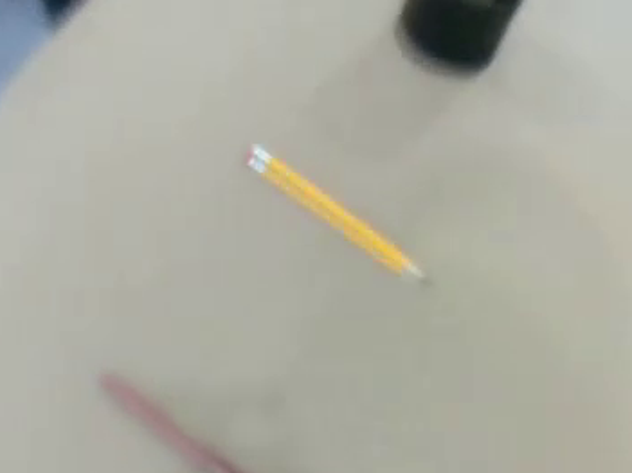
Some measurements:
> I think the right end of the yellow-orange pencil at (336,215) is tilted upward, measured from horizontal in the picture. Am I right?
No.
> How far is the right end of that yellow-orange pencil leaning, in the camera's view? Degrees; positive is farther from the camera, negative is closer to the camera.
-8
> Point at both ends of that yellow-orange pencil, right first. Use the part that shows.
(421,281) and (249,152)
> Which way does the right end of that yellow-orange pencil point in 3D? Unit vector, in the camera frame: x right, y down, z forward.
(0.79, 0.60, -0.14)
